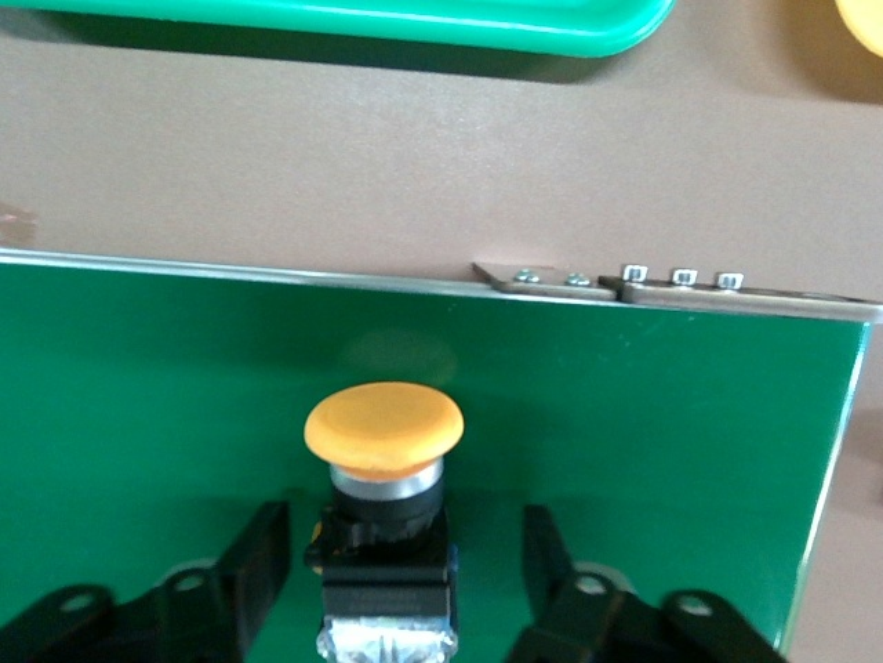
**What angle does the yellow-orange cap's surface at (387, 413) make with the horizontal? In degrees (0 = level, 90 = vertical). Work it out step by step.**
Normal (right, down, forward): x=0.02, y=-0.93, z=-0.36
Up: x=0.01, y=0.22, z=-0.97
Result: 82°

